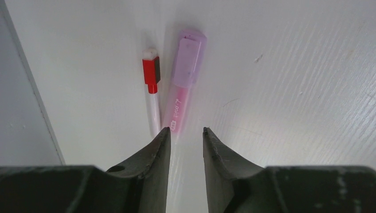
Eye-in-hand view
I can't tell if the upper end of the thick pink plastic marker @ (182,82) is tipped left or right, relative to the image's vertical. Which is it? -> Right.
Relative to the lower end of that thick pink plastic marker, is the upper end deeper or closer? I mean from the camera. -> Closer.
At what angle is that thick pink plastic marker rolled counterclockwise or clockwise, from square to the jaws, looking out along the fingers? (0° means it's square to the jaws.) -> 14° clockwise.
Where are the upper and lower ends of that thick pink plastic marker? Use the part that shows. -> (194,31) and (170,131)
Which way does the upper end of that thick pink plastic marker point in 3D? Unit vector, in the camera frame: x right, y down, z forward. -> (0.23, -0.79, -0.56)
